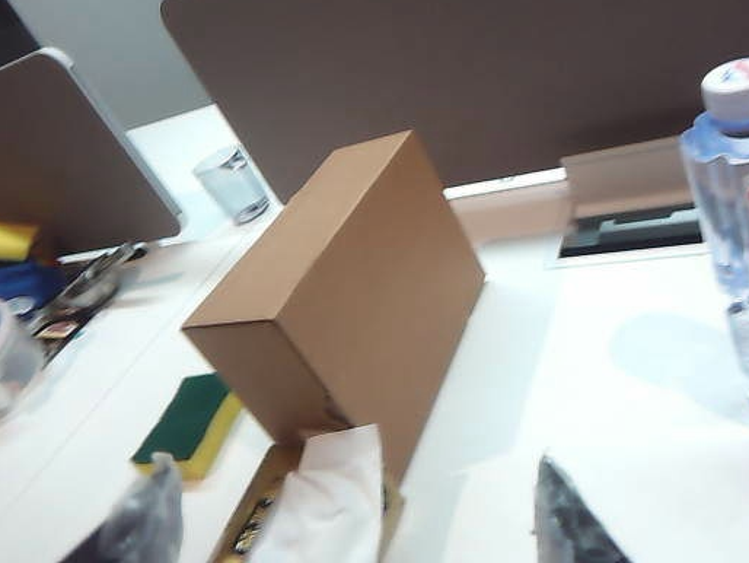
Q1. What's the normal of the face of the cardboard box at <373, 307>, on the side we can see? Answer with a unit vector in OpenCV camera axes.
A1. [0.80, -0.08, -0.60]

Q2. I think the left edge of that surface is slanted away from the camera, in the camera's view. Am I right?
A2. no

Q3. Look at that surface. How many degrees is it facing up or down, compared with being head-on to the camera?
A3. 6 deg up

